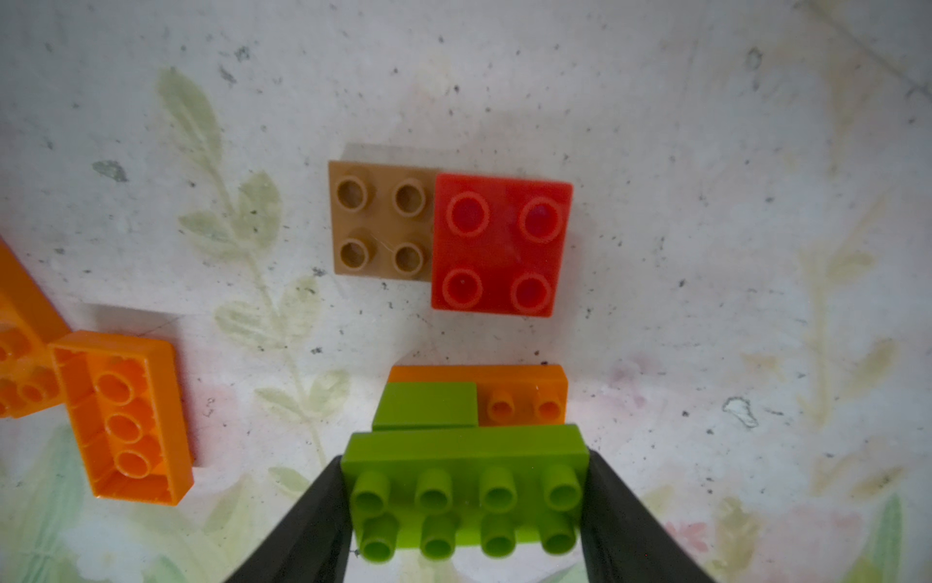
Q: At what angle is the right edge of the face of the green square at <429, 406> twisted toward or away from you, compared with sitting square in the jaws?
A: 0 degrees
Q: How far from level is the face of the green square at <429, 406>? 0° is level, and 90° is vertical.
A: 89 degrees
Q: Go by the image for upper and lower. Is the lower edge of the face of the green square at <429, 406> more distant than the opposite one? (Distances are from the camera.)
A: no
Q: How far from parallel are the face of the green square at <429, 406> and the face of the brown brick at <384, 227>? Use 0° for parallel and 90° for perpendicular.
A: 86 degrees
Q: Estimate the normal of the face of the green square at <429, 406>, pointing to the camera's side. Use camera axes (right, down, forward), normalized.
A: (0.02, -0.93, -0.37)
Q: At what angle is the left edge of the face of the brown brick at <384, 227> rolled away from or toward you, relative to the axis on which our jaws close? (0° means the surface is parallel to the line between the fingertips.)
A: away from me by 2 degrees
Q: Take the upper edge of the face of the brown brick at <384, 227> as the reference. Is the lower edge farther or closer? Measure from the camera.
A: farther
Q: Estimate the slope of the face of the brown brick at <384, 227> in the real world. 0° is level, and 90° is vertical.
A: 3 degrees
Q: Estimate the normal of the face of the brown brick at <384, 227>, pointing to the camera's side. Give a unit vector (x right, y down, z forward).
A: (-0.02, 0.31, -0.95)
